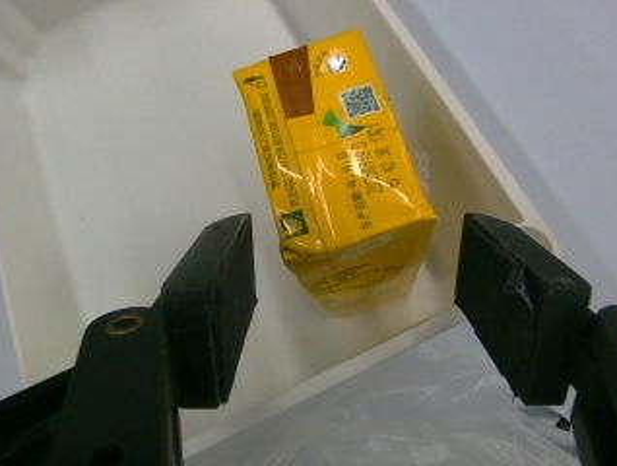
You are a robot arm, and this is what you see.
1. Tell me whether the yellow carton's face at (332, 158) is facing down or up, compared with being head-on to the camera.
up
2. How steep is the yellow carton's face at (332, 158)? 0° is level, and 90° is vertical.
3°
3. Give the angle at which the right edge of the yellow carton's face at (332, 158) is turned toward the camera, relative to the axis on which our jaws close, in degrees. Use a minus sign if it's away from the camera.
8
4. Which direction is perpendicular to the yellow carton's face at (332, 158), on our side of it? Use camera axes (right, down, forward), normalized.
(-0.18, -0.28, -0.94)
